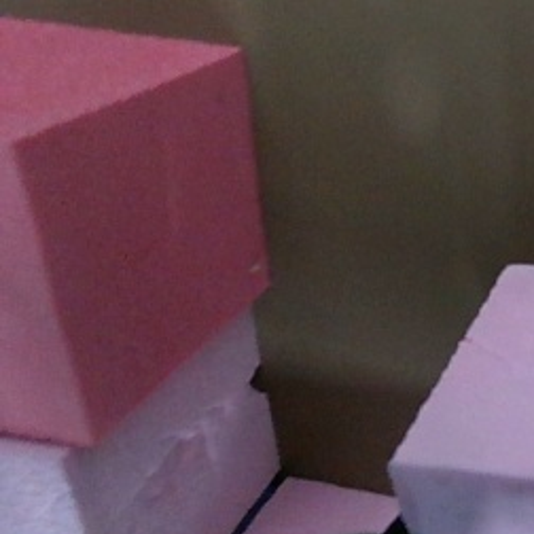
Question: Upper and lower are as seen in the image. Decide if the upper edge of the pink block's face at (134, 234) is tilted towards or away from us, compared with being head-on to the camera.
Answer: Towards.

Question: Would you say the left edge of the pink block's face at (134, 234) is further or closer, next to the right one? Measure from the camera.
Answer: Closer.

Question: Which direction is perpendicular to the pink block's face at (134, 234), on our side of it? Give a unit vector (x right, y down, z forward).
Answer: [0.86, 0.16, -0.49]

